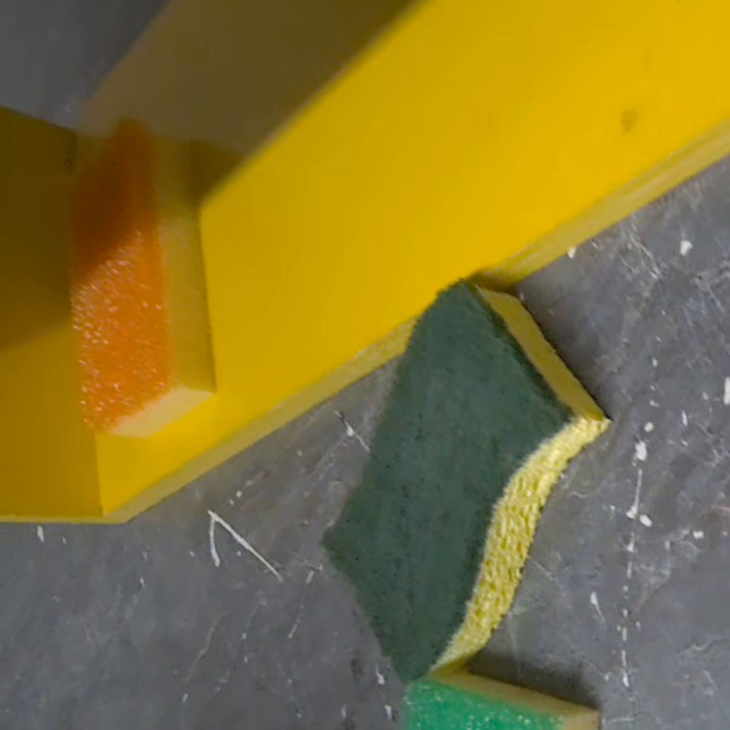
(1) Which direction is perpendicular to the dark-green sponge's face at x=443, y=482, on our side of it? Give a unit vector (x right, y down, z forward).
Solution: (-0.87, -0.13, -0.48)
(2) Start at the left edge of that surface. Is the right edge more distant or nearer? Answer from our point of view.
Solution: nearer
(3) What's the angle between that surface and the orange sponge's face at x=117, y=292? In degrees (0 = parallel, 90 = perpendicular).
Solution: 2 degrees
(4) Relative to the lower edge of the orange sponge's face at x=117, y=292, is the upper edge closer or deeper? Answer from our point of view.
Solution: deeper
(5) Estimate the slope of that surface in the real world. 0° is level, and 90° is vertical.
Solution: 1 degree
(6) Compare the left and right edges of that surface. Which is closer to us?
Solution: right
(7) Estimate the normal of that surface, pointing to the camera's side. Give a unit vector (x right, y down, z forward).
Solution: (-0.86, -0.13, -0.50)
